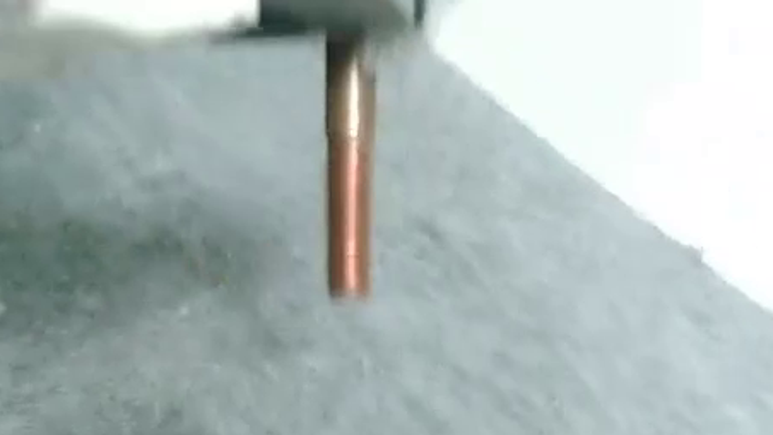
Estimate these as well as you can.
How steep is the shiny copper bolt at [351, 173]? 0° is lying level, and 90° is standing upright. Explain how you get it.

Ends: upper [352, 36]; lower [349, 297]
Axis, lower to upper (right, down, forward): x=0.02, y=-1.00, z=-0.05
Up: x=0.34, y=-0.82, z=-0.46
Result: 58°

